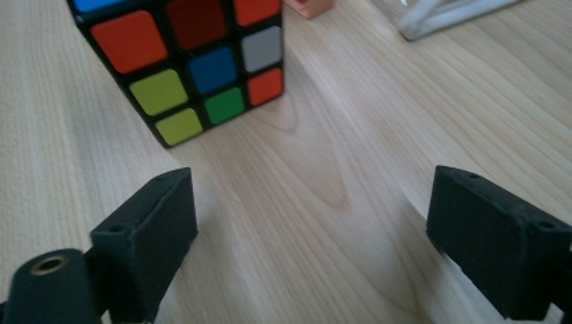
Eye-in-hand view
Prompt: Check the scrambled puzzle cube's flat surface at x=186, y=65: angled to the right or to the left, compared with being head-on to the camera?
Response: right

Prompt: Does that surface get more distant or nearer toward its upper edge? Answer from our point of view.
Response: nearer

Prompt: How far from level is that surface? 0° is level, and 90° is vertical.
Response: 88°

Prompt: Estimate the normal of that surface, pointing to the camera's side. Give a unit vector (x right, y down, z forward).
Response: (0.53, 0.73, -0.44)

